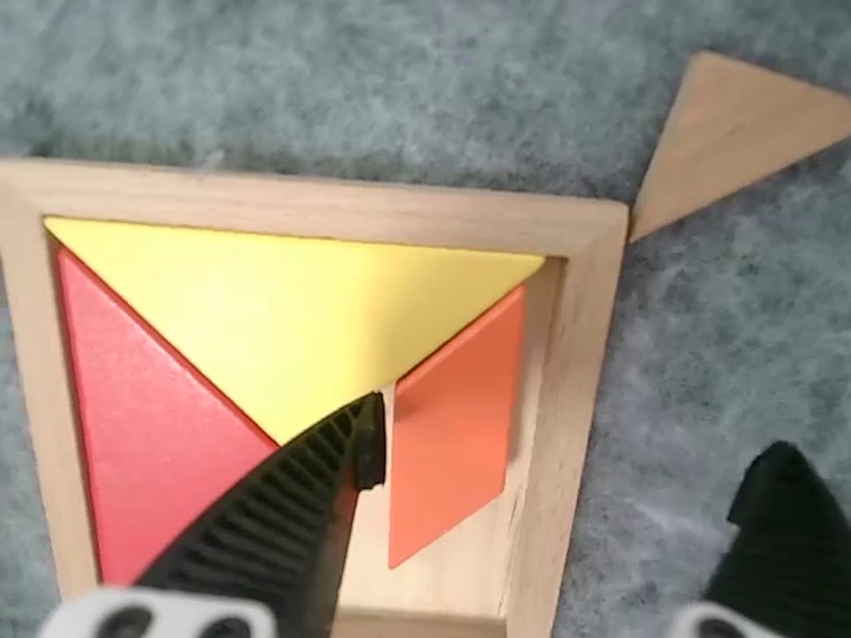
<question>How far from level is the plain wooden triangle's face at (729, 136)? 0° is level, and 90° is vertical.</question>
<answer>1°</answer>
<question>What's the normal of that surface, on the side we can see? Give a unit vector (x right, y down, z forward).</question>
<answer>[-0.05, 0.34, -0.94]</answer>
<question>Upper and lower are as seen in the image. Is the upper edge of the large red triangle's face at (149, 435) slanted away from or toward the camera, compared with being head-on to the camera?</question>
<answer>toward</answer>
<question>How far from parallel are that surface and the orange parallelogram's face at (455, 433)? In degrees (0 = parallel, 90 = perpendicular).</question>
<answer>2°</answer>
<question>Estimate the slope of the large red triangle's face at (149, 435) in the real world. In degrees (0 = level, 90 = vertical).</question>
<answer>2°</answer>
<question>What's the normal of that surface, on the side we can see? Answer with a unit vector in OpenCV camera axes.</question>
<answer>[-0.06, 0.36, -0.93]</answer>
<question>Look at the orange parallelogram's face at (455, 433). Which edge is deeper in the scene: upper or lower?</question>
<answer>lower</answer>
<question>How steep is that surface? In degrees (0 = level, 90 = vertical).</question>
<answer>2°</answer>
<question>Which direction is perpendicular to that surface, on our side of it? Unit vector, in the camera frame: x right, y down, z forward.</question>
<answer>[-0.03, 0.38, -0.92]</answer>
